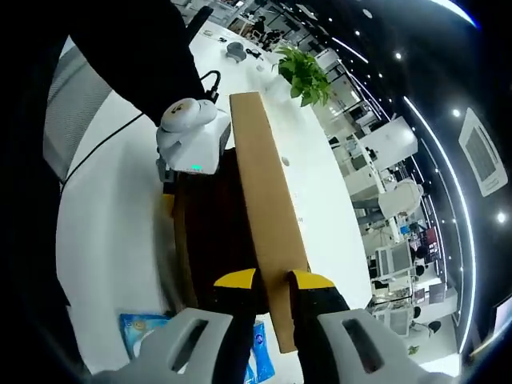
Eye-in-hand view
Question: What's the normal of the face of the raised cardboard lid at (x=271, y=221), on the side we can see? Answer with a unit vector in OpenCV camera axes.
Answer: (-0.05, -0.40, -0.92)

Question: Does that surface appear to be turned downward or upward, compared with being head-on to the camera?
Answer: Upward.

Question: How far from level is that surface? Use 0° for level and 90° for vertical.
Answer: 41°.

